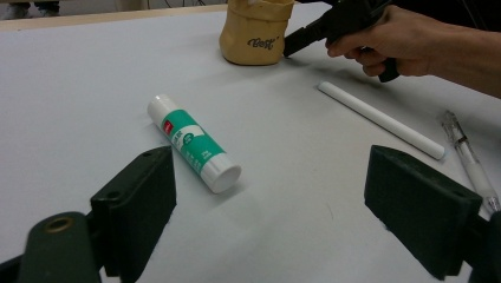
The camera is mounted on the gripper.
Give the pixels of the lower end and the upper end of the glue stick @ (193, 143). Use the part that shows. (231, 186) and (153, 98)
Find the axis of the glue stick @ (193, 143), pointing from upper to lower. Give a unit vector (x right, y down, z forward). (0.64, 0.60, -0.48)
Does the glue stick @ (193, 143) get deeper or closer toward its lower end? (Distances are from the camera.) closer
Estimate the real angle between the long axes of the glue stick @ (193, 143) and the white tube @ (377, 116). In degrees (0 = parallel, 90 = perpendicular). 2°
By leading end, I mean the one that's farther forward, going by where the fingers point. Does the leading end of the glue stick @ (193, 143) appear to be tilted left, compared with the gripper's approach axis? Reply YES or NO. YES
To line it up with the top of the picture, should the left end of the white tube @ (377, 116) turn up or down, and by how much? turn it down by 30°
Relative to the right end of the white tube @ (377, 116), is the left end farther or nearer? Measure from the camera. farther
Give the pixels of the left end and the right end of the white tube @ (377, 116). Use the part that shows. (320, 83) and (444, 155)
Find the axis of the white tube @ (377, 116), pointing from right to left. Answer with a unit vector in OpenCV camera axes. (-0.67, -0.57, 0.48)
